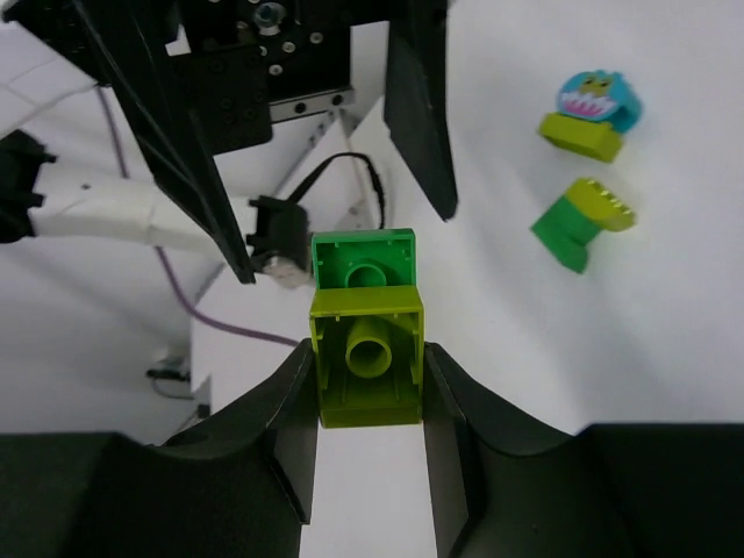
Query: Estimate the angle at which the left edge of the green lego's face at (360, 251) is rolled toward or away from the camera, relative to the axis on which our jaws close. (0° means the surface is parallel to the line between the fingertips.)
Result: 2° away from the camera.
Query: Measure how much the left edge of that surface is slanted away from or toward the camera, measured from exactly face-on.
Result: 3° away from the camera.
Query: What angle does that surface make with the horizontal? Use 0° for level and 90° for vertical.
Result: 60°.
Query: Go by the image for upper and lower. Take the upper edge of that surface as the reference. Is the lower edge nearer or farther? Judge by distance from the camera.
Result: Farther.
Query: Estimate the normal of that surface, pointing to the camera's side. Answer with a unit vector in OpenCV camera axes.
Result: (-0.03, 0.33, -0.94)
